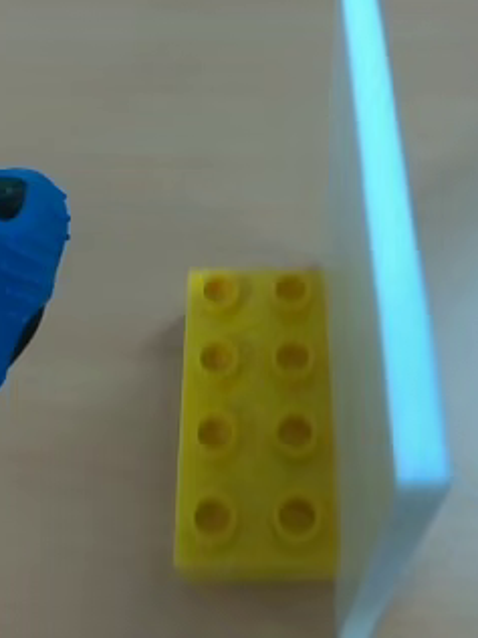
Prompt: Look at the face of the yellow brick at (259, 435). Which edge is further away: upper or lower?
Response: the upper edge

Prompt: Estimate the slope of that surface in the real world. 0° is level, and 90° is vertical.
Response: 1 degree

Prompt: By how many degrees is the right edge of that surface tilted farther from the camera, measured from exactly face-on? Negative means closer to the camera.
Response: -1

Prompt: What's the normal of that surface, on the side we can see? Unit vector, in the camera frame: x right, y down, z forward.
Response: [-0.04, -0.41, -0.91]

